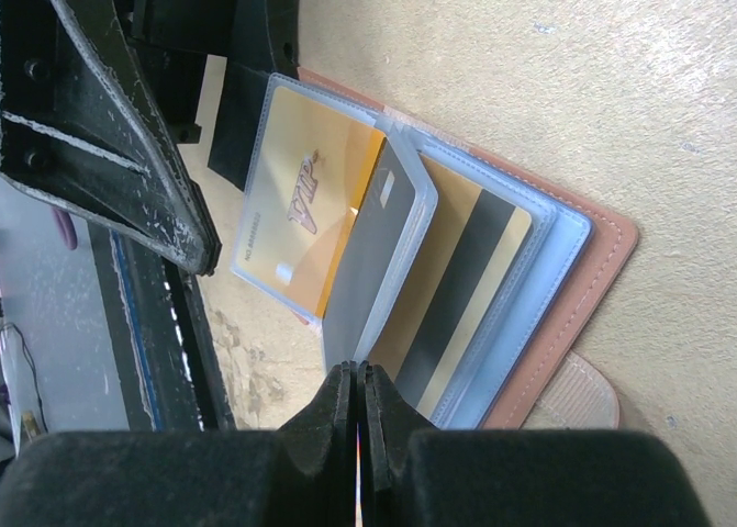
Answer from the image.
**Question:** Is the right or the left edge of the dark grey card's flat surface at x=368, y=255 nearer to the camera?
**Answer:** the right edge

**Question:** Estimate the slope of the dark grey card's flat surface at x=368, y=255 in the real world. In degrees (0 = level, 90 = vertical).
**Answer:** 29°

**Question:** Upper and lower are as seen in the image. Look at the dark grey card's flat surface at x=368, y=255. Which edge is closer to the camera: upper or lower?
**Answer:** the lower edge

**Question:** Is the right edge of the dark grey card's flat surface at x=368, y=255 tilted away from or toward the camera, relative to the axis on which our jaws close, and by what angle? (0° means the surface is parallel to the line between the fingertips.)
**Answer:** toward the camera by 67°

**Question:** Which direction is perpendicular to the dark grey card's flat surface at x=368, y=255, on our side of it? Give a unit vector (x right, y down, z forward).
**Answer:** [-0.91, -0.18, -0.36]

